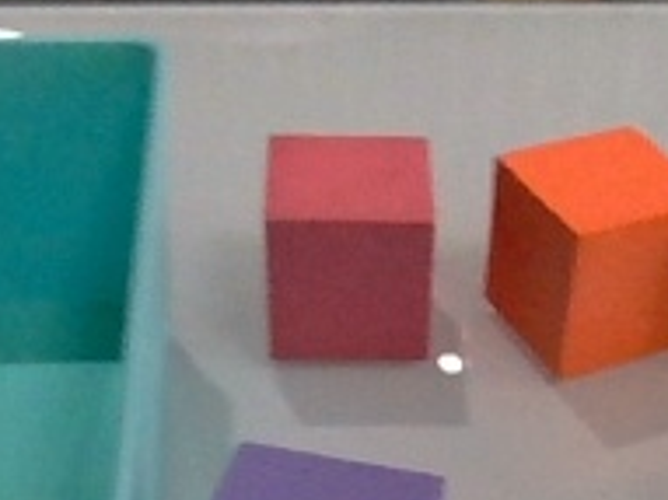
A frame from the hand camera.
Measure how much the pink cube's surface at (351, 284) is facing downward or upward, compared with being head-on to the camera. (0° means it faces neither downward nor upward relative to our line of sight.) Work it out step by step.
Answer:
Normal (right, down, forward): [0.01, 0.55, -0.83]
Result: downward by 35 deg
